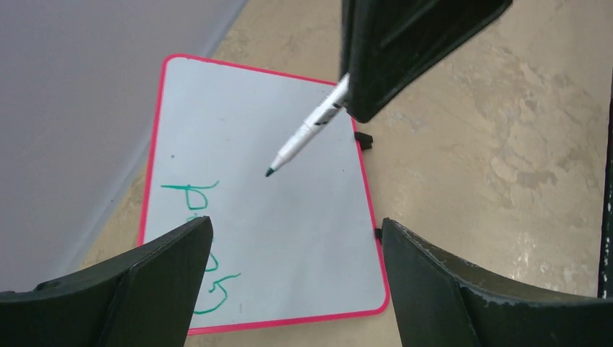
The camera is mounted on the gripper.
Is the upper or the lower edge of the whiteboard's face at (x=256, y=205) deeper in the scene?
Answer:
The upper edge
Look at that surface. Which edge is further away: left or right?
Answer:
The right edge
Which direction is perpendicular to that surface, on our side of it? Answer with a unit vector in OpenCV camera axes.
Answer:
[0.33, -0.44, -0.83]
